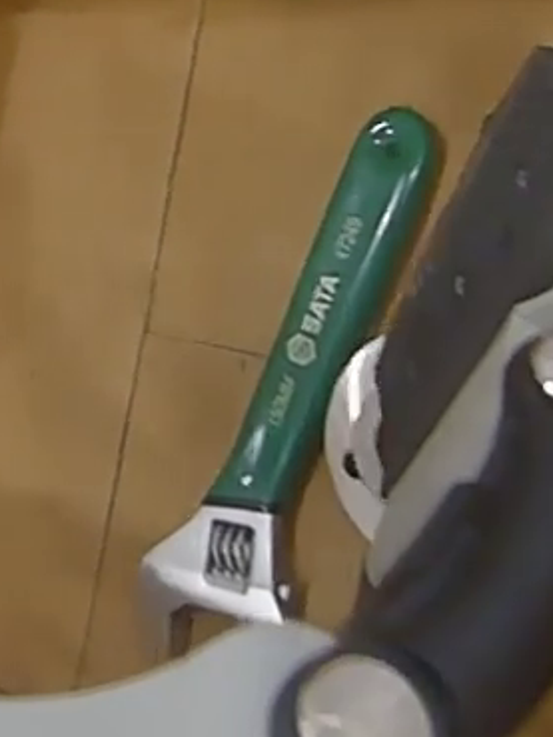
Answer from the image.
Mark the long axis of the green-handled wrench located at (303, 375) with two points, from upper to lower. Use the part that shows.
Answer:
(407, 108) and (186, 666)
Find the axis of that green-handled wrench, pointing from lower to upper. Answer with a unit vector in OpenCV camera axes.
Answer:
(0.39, -0.90, -0.18)
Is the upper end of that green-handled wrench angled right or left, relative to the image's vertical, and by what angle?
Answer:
right by 22 deg
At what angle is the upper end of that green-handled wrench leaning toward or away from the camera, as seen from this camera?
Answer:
toward the camera by 11 deg
